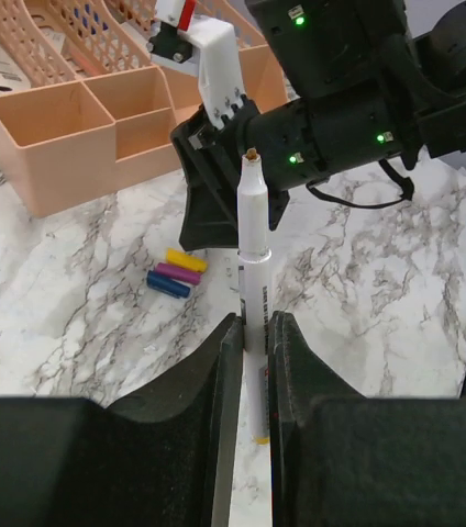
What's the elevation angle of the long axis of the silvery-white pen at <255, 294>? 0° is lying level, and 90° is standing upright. 60°
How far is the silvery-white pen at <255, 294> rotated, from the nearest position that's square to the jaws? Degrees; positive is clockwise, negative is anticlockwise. 0
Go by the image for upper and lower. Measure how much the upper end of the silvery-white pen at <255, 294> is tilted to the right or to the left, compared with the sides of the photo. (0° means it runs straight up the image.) left by 2°
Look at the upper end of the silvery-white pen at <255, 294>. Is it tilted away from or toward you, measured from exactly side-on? toward
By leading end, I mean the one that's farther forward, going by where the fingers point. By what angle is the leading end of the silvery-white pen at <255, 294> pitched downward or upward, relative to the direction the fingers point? up by 70°
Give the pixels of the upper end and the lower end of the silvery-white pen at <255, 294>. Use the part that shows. <251, 149> and <259, 444>
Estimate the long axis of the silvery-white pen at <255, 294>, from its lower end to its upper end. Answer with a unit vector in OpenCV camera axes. (-0.05, -0.87, -0.49)
